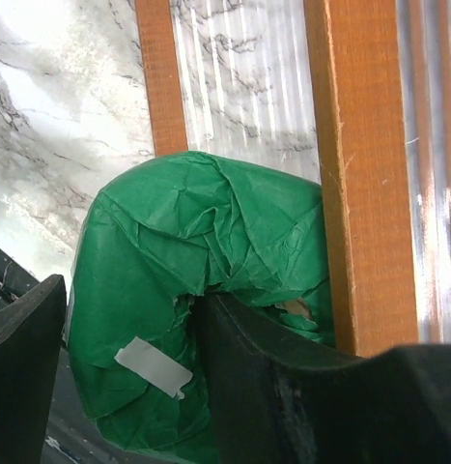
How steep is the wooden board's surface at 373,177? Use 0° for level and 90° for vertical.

5°

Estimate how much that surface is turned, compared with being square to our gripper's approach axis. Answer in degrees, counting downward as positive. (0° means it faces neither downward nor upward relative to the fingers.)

-44

